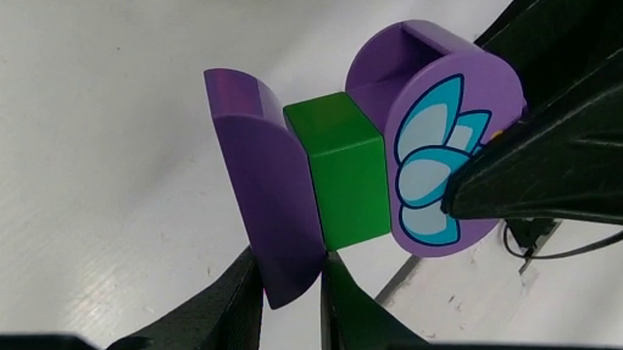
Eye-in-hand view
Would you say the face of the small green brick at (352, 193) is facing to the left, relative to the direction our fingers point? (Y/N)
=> N
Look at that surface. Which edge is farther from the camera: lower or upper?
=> the lower edge
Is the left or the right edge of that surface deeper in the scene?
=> the right edge
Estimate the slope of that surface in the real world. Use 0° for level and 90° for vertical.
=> 29 degrees
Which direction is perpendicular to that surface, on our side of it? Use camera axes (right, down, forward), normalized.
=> x=0.17, y=0.45, z=-0.88
